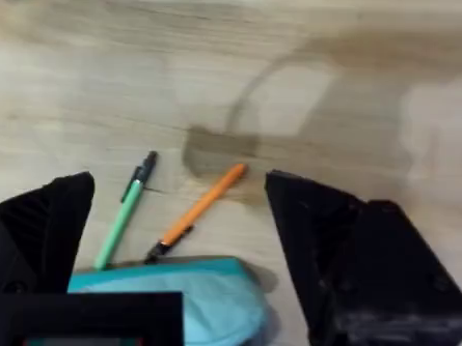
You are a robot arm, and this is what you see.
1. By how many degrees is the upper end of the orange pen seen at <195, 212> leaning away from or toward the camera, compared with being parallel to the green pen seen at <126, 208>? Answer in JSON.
{"direction": "away", "degrees": 1}
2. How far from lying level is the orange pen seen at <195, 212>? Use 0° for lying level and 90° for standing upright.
1°
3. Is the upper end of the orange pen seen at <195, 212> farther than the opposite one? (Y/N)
N
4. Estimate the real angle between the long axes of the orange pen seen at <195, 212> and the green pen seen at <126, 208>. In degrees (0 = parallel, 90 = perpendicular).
17°
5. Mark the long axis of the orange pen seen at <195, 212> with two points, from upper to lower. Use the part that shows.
<243, 163> and <146, 263>
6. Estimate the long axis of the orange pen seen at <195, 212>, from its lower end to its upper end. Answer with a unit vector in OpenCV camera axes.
x=0.68, y=-0.71, z=-0.20
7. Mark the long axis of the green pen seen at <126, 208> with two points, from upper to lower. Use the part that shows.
<152, 150> and <99, 270>
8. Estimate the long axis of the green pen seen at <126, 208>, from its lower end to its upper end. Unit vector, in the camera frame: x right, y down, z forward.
x=0.44, y=-0.87, z=-0.22
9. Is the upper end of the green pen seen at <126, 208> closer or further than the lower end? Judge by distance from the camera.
closer
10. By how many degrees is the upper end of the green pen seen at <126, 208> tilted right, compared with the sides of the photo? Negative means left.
24
